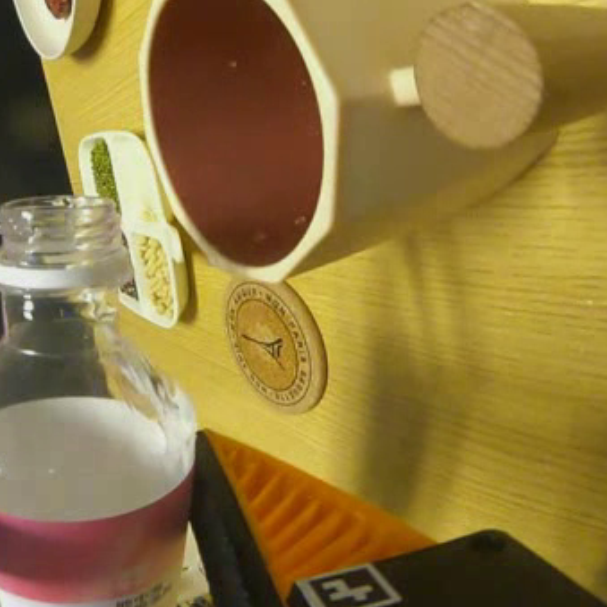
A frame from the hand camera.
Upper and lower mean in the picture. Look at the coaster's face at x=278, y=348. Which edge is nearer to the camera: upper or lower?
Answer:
upper
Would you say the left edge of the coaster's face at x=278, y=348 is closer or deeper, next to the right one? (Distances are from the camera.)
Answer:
deeper
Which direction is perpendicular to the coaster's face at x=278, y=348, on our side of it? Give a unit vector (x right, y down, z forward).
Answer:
x=-0.74, y=0.25, z=-0.63
